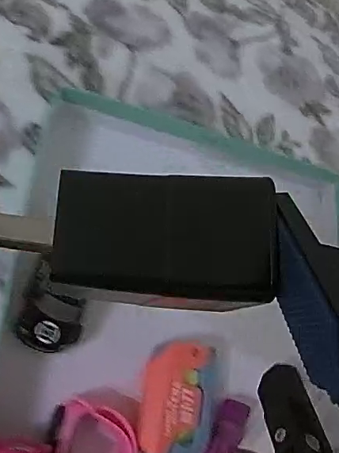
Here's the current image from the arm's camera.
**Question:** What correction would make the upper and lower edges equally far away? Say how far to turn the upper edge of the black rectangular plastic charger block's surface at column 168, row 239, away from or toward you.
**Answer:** turn it 11 degrees toward me

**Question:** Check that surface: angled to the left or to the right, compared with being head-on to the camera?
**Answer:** to the right

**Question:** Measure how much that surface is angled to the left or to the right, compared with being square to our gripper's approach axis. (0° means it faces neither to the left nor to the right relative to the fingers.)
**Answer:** 3 degrees to the right

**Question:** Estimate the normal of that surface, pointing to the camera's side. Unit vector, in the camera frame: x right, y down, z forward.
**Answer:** (0.15, -0.21, -0.97)

